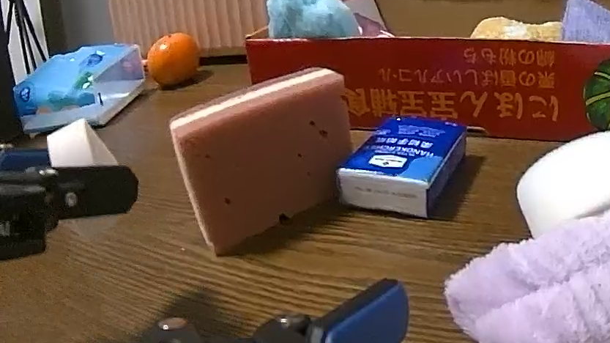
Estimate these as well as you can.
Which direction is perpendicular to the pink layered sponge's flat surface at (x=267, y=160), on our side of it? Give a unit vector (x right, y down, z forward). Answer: x=0.47, y=0.32, z=-0.82
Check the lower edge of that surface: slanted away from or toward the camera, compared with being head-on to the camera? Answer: Away.
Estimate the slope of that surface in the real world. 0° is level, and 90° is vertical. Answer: 89°.
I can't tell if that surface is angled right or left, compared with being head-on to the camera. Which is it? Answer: Right.
